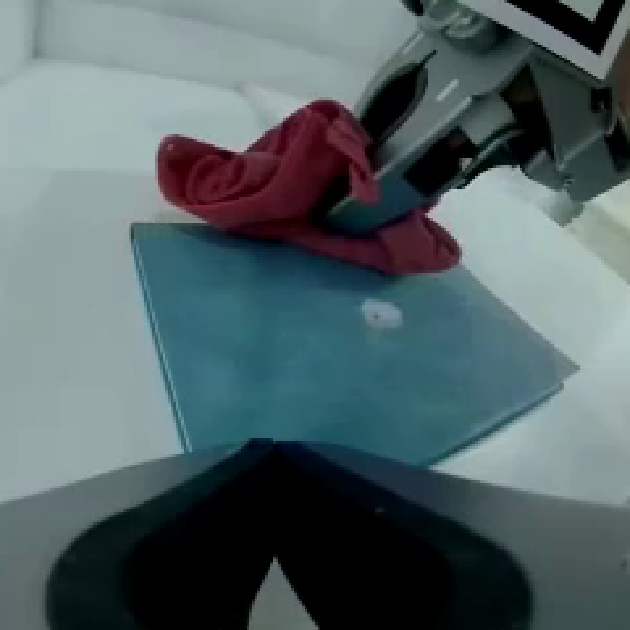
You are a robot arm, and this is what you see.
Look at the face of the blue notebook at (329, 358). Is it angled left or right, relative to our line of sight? right
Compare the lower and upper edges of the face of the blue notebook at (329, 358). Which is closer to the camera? the lower edge
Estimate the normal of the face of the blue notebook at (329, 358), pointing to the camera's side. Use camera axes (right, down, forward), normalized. [0.34, -0.72, -0.61]
